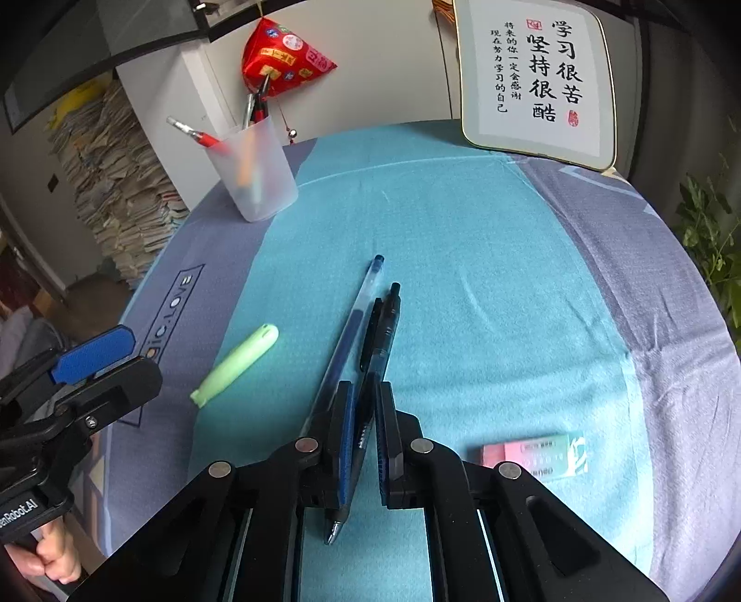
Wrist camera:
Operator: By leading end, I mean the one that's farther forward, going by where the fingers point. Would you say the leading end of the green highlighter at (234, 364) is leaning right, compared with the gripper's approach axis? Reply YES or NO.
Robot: YES
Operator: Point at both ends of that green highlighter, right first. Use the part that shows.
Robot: (276, 327) and (195, 402)
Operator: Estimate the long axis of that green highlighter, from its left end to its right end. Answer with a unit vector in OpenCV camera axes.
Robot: x=0.69, y=-0.63, z=0.35
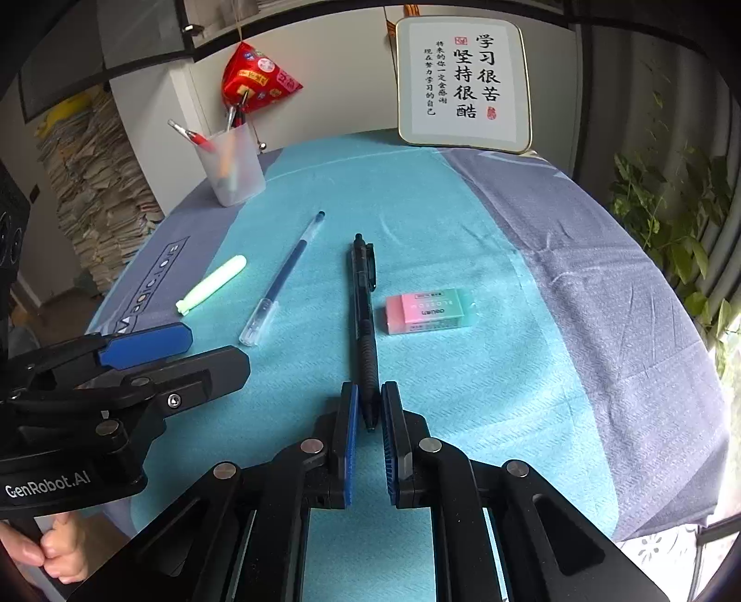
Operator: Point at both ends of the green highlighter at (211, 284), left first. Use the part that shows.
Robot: (178, 312) and (245, 258)
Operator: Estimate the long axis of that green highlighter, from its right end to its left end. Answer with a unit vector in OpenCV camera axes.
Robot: x=-0.63, y=0.60, z=-0.49
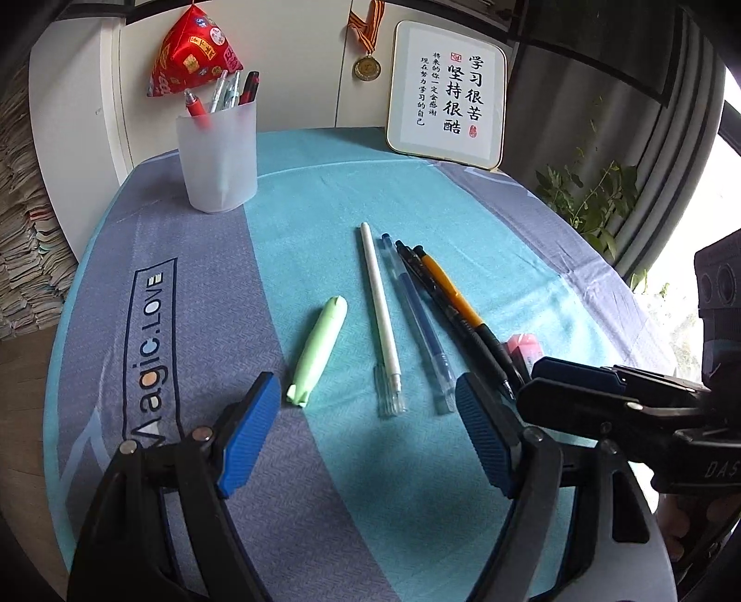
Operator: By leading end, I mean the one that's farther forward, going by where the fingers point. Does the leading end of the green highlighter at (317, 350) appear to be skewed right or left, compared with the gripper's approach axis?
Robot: right
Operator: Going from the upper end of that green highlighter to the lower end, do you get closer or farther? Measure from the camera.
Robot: closer
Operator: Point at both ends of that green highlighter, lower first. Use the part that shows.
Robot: (295, 404) and (340, 296)
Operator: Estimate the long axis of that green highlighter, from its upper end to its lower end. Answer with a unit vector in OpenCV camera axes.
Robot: x=-0.24, y=0.71, z=-0.66
